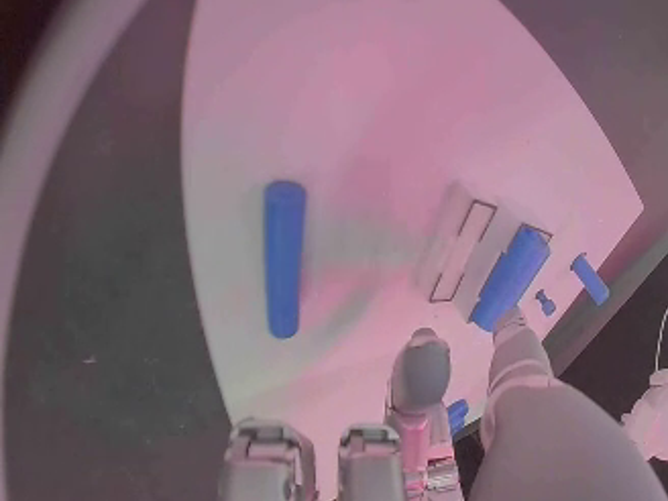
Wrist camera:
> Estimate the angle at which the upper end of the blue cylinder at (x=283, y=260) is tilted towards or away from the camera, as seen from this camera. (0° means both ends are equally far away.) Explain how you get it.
Ends: upper (x=286, y=182); lower (x=286, y=337)
Axis, lower to upper (right, down, forward): x=0.11, y=-0.84, z=-0.53
Result: 36 degrees towards
